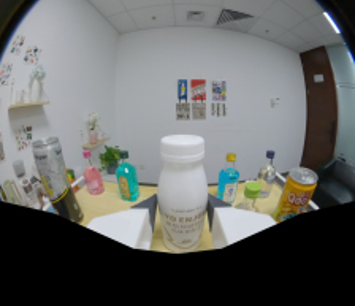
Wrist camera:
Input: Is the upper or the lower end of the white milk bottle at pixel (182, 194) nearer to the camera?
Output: the upper end
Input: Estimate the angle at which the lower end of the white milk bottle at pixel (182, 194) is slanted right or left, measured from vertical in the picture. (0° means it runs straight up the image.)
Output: 1 degree left
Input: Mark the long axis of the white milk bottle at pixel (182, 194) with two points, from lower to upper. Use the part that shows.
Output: (181, 251) and (183, 135)
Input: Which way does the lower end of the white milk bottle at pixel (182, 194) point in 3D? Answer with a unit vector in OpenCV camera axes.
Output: x=0.00, y=0.98, z=0.22
